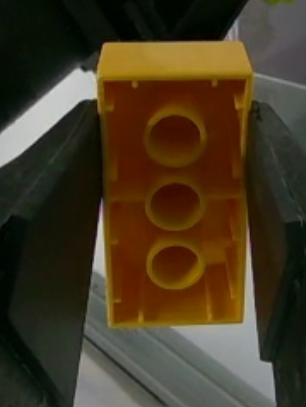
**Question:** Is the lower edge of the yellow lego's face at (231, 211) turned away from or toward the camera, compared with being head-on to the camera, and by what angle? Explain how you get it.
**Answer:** Normal (right, down, forward): [-0.01, 0.52, -0.85]
Result: away from the camera by 32°

